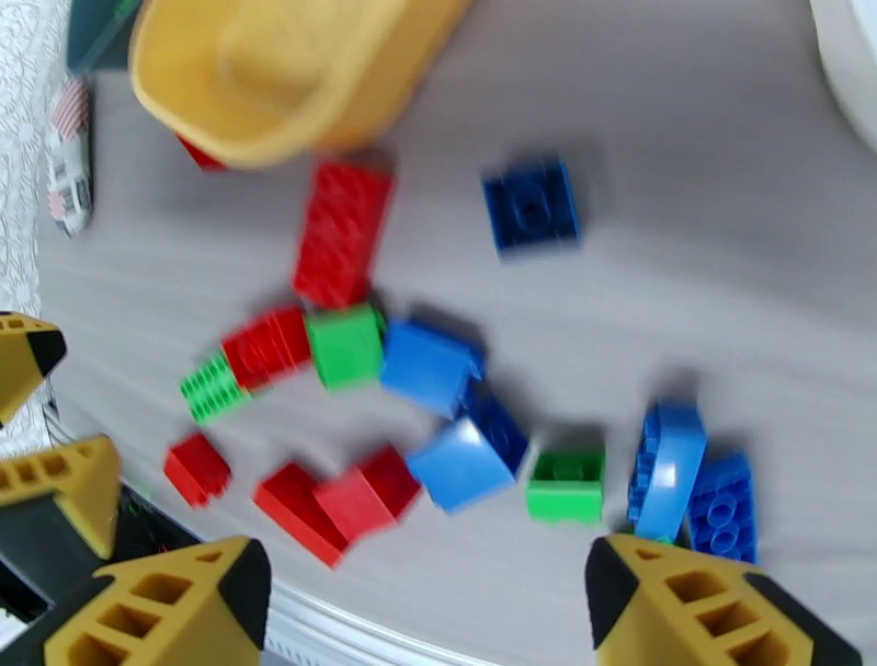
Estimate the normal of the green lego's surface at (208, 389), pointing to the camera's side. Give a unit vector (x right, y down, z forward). [-0.34, 0.17, -0.93]
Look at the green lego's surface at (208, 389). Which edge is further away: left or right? left
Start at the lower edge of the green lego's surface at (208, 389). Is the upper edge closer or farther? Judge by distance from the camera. closer
